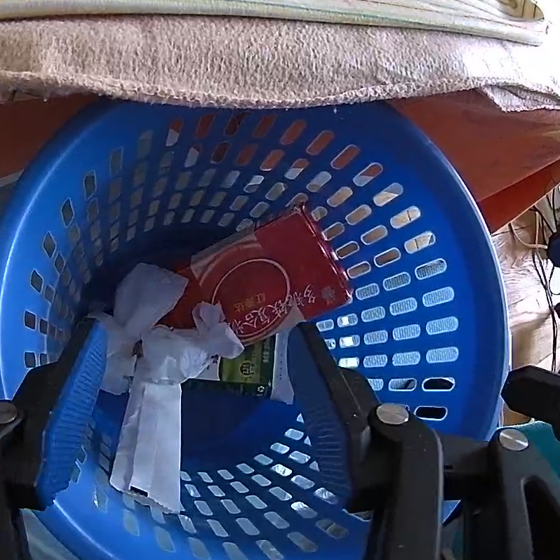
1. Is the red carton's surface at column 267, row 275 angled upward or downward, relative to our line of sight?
Down
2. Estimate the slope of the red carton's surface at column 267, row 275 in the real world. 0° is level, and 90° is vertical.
48 degrees
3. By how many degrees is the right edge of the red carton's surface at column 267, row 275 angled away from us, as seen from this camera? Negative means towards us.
-15
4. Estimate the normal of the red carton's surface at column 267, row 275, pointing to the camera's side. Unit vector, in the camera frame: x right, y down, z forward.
(-0.22, 0.35, -0.91)
